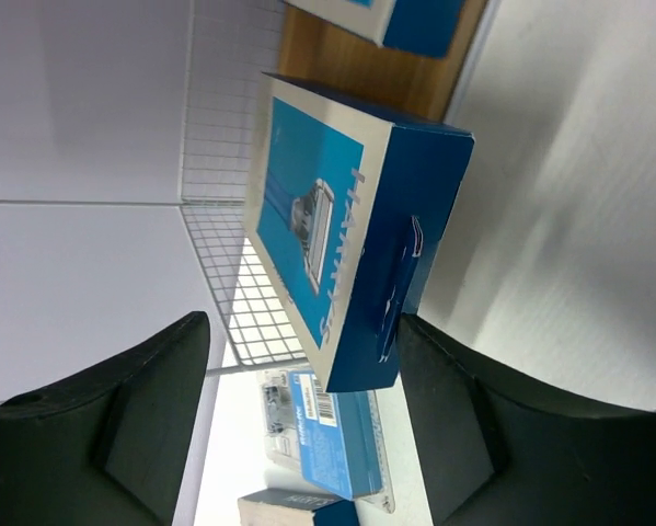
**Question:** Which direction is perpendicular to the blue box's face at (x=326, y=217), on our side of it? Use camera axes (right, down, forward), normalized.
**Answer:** (-0.92, -0.01, -0.39)

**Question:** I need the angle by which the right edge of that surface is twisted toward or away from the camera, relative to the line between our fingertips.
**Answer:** toward by 71 degrees

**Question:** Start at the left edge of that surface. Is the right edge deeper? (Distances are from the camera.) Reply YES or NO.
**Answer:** NO

